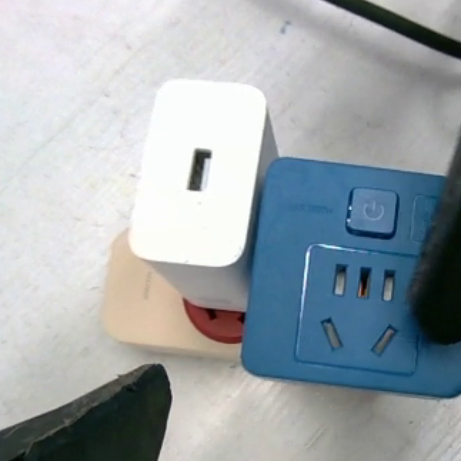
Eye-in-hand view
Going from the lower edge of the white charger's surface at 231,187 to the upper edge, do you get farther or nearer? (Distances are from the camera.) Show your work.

Normal (right, down, forward): x=-0.18, y=-0.35, z=-0.92
Result: Farther

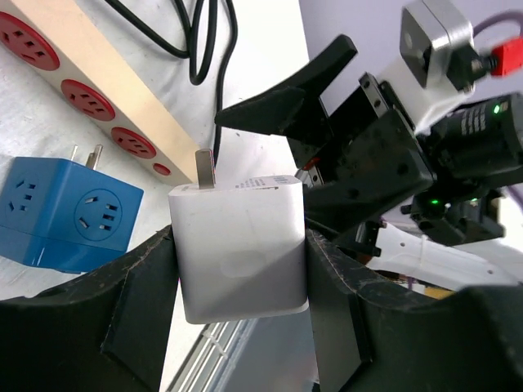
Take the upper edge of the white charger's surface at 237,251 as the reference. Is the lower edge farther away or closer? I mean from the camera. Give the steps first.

Normal (right, down, forward): x=0.11, y=0.14, z=-0.98
Result: Farther away

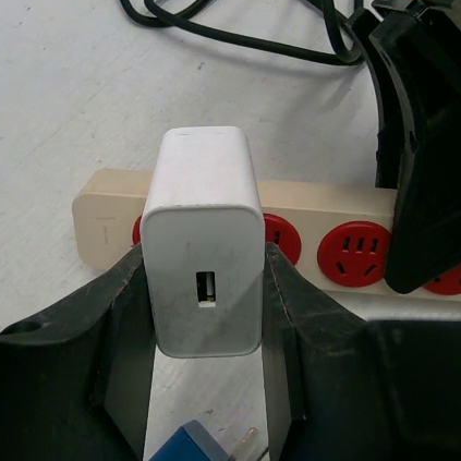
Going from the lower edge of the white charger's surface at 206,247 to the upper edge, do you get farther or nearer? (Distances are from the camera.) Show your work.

Normal (right, down, forward): x=0.04, y=0.46, z=-0.89
Result: Nearer

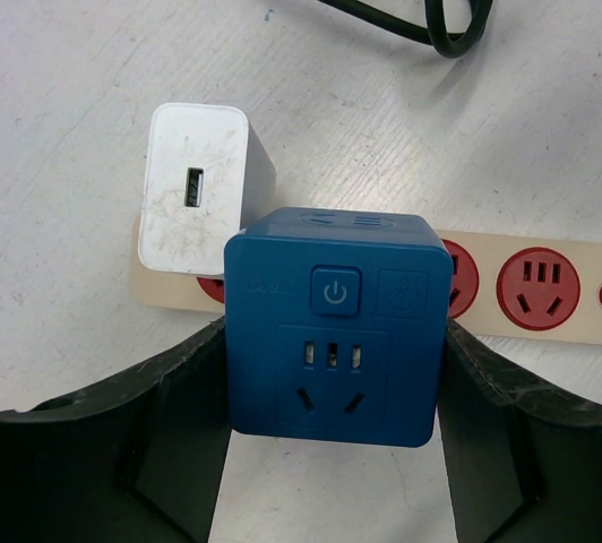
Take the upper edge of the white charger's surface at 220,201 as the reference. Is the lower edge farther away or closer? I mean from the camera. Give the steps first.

Normal (right, down, forward): x=-0.12, y=-0.07, z=-0.99
Result: Closer

